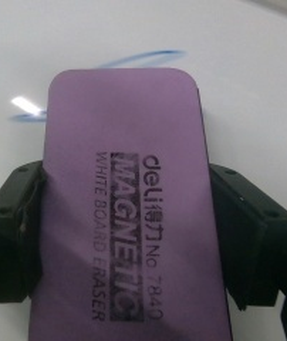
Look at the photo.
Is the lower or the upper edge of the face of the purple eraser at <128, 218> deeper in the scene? The upper edge
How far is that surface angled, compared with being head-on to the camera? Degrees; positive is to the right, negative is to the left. 3
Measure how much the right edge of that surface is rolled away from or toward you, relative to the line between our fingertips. Toward me by 4 degrees
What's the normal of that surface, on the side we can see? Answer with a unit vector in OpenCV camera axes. [0.10, -0.32, -0.94]
